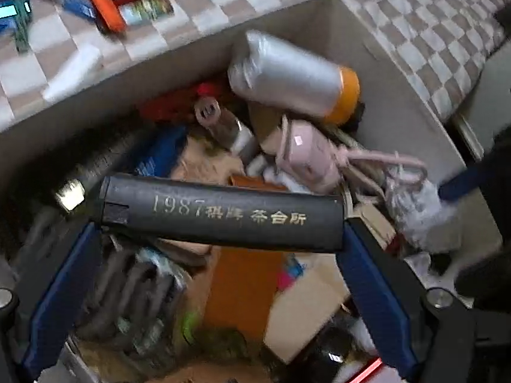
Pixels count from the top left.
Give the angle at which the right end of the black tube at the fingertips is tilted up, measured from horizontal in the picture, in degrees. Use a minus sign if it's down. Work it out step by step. Ends: right (344,229); left (98,196)
Result: -8
